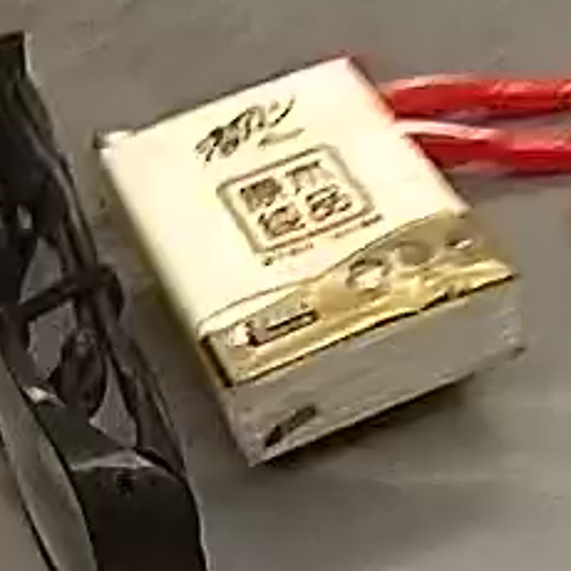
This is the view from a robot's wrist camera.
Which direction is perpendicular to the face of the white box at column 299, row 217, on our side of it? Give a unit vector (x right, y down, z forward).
(-0.15, -0.72, -0.68)
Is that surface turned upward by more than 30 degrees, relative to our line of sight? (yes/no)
yes
